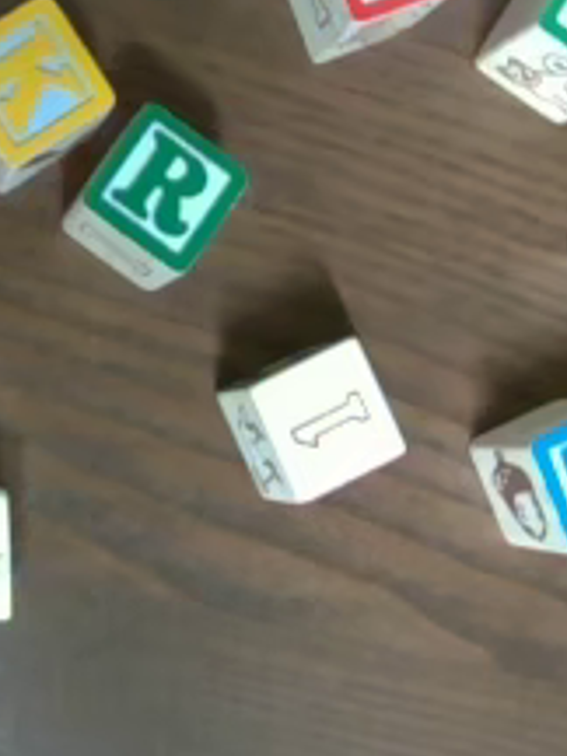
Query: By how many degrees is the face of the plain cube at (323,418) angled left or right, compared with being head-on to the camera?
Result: Right by 20°.
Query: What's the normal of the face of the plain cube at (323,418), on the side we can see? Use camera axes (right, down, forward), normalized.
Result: x=0.31, y=-0.04, z=-0.95
